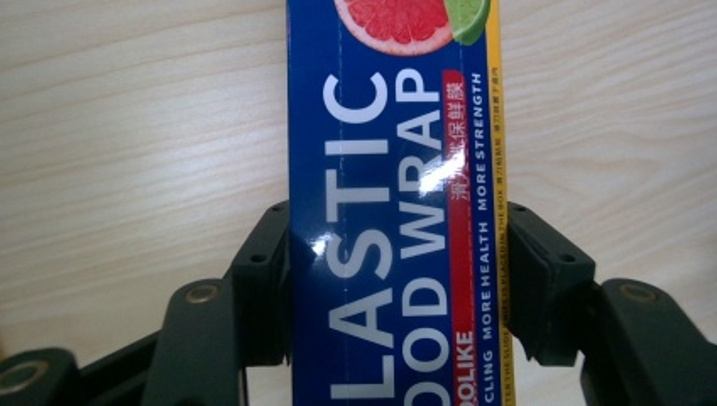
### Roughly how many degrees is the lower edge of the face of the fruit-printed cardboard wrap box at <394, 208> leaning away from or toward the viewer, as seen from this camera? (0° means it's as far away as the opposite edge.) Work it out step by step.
Normal (right, down, forward): (0.05, -0.08, -1.00)
Result: 4 deg toward

